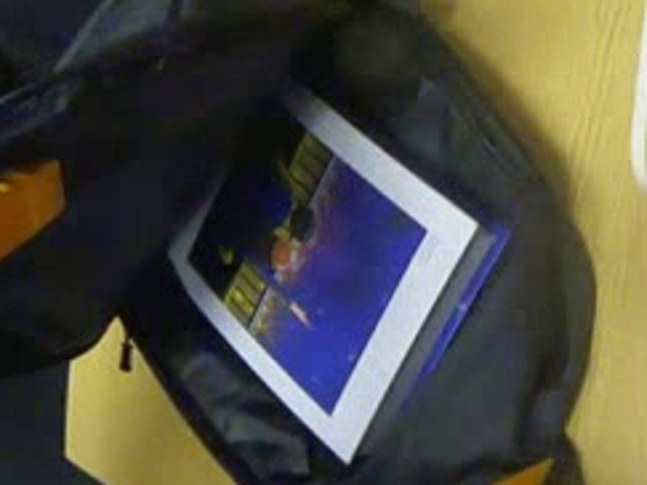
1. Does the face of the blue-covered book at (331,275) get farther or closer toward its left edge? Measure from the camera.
farther
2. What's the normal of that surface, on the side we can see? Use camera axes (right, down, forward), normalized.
[-0.73, -0.08, -0.68]
